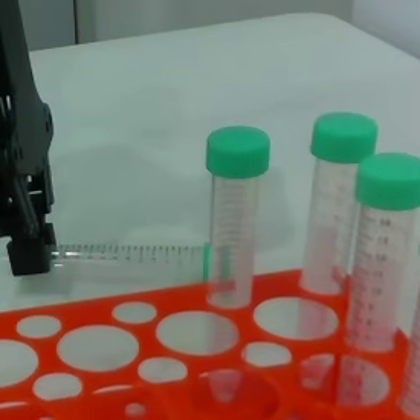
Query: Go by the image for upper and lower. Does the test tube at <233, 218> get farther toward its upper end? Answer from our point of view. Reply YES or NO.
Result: NO
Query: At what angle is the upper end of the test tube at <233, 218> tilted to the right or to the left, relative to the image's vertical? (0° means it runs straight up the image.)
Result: to the right by 2°
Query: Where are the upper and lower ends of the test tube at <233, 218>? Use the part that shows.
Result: <237, 127> and <230, 308>
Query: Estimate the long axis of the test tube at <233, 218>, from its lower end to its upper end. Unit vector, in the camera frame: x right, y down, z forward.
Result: x=0.01, y=-0.82, z=-0.57
